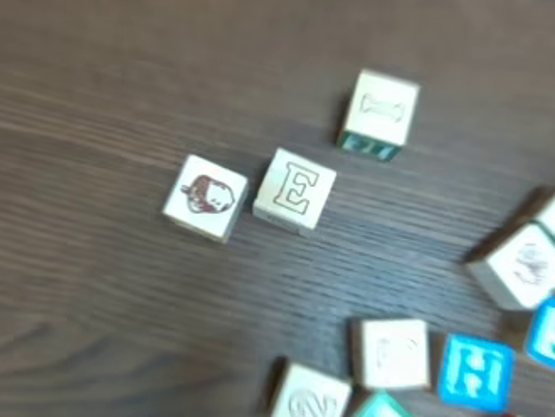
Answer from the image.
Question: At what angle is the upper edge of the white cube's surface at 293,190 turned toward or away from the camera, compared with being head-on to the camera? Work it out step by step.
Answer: Normal (right, down, forward): x=0.02, y=-0.15, z=-0.99
Result: away by 10 degrees

